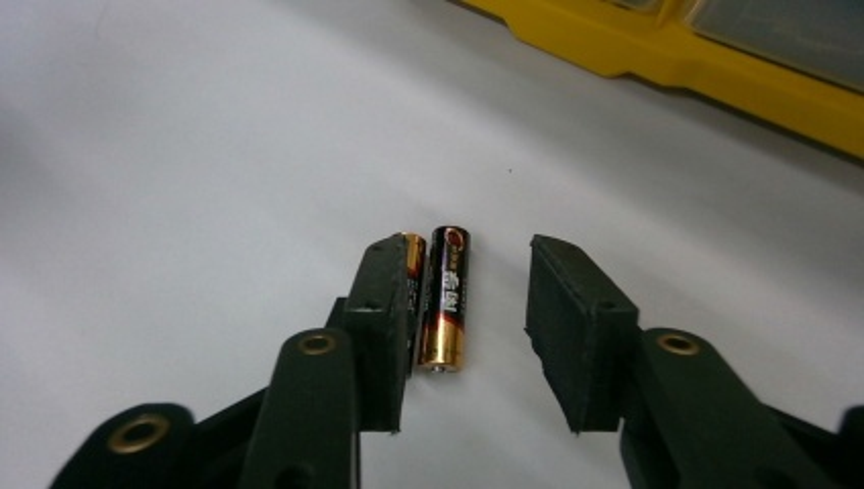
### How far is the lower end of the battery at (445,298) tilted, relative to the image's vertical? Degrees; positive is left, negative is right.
4

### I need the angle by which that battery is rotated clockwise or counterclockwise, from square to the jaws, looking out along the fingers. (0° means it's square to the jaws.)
Clockwise by 6°.

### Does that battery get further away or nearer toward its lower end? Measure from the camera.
Nearer.

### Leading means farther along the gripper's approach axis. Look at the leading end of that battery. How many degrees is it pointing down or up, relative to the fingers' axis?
Up by 48°.

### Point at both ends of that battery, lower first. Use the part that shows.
(440,372) and (450,226)

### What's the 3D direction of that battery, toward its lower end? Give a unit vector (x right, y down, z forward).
x=-0.08, y=0.91, z=-0.40

